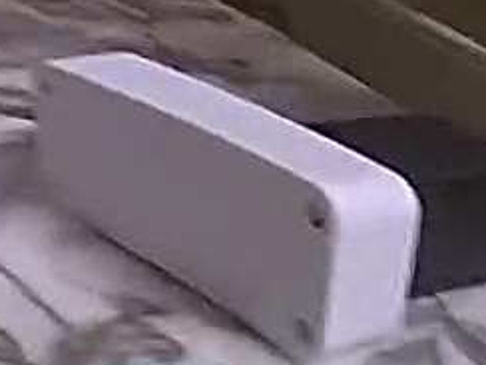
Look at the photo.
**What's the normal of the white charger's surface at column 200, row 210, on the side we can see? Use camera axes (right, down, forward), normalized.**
(-0.73, 0.17, -0.66)

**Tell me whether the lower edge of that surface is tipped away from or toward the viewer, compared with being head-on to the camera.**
away

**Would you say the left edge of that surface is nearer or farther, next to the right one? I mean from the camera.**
farther

